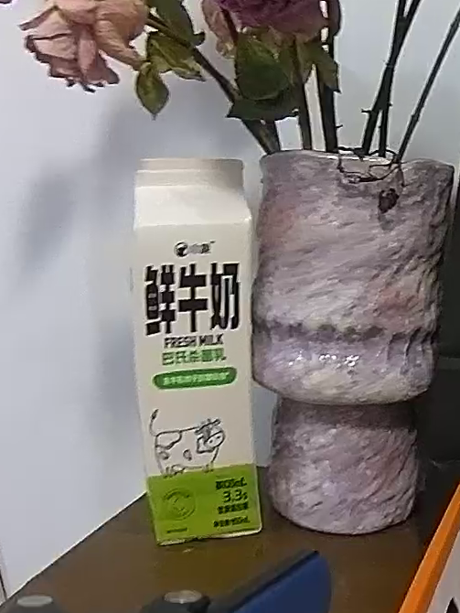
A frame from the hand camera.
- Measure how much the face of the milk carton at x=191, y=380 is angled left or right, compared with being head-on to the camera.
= 6 degrees right
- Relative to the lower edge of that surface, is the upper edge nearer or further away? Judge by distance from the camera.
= nearer
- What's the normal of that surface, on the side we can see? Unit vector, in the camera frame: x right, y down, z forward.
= [0.14, 0.15, -0.98]
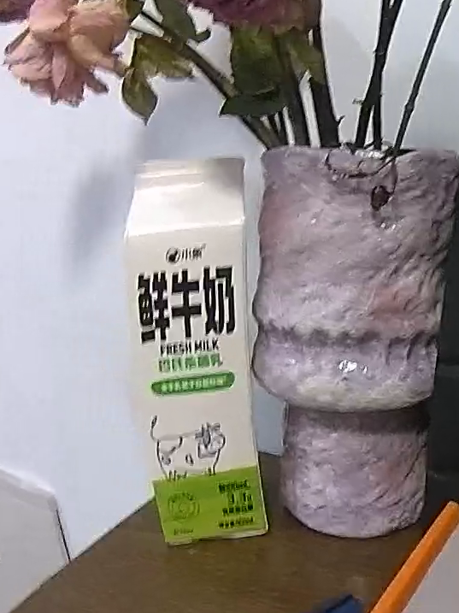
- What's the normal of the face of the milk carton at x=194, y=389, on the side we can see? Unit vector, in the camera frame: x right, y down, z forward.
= [-0.01, 0.20, -0.98]
